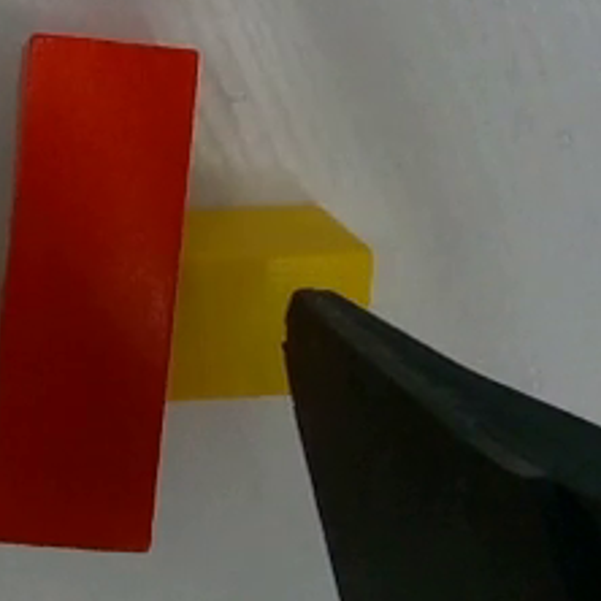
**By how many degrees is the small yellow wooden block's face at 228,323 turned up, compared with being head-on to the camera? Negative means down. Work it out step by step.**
Normal (right, down, forward): x=0.30, y=0.31, z=-0.90
Result: -20

